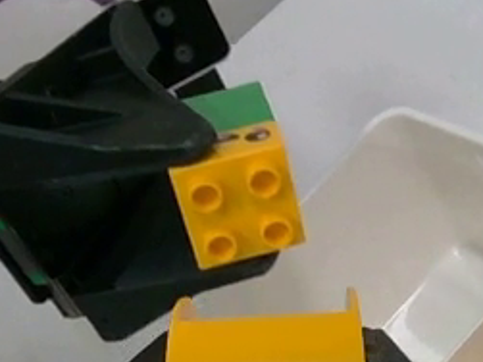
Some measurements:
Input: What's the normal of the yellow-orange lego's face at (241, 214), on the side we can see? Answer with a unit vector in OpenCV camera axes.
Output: x=-0.01, y=0.34, z=-0.94
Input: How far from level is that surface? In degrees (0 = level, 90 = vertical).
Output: 72°
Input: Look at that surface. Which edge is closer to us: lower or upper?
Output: upper
